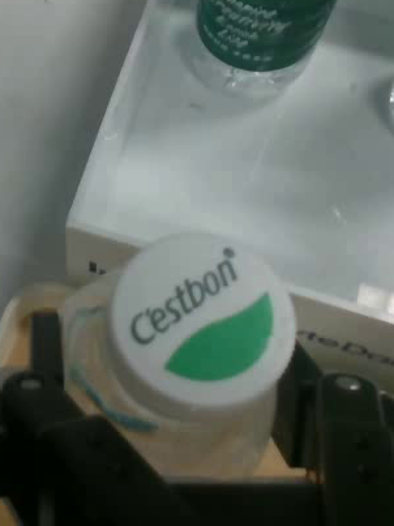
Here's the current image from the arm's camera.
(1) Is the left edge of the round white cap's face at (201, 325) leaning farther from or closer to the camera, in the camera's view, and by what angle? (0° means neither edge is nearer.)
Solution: 11 degrees closer
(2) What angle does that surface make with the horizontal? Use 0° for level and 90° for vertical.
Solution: 9 degrees
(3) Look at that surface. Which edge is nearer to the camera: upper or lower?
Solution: Lower
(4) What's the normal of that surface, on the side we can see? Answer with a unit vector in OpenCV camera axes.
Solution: x=0.17, y=-0.45, z=-0.88
